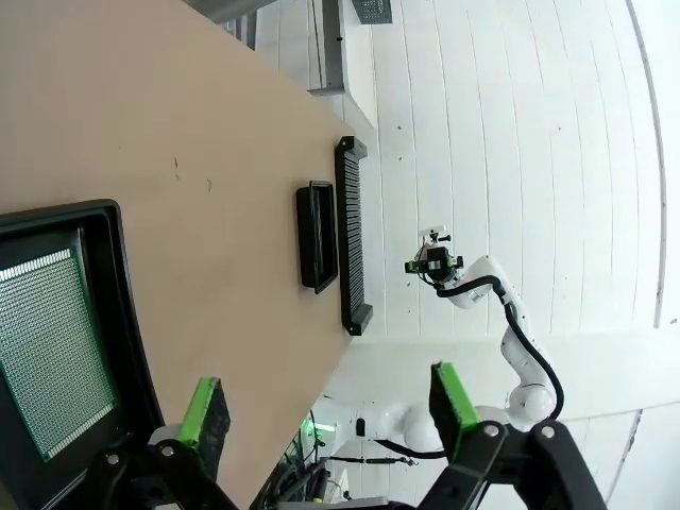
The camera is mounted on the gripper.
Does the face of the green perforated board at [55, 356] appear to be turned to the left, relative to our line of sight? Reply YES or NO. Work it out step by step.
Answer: Normal (right, down, forward): (0.97, -0.01, -0.23)
Result: NO
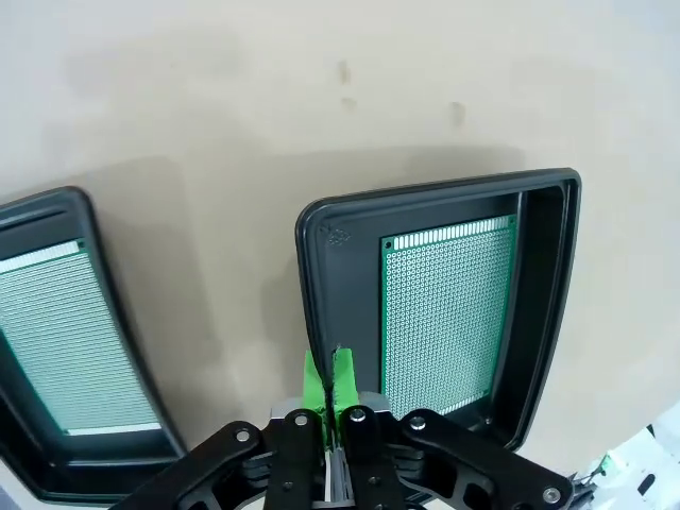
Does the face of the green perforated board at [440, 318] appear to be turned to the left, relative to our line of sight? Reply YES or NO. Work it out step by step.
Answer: Normal (right, down, forward): (0.29, 0.34, -0.89)
Result: NO
